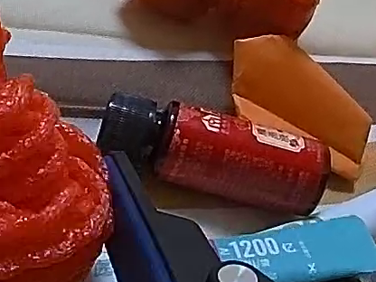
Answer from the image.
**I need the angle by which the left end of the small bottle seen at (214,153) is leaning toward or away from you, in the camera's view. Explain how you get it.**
Ends: left (103,115); right (323,189)
Axis, right to left (right, down, forward): [-0.94, -0.32, -0.10]
Result: toward by 9°

